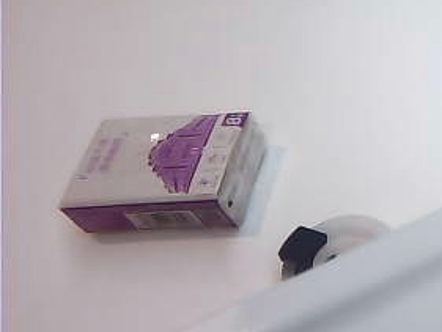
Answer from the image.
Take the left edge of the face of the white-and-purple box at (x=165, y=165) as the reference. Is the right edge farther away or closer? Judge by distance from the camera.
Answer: Closer
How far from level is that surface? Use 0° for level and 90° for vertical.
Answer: 1°
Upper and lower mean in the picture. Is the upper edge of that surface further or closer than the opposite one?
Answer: Further
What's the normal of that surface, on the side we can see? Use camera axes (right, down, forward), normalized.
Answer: (-0.37, -0.62, -0.69)
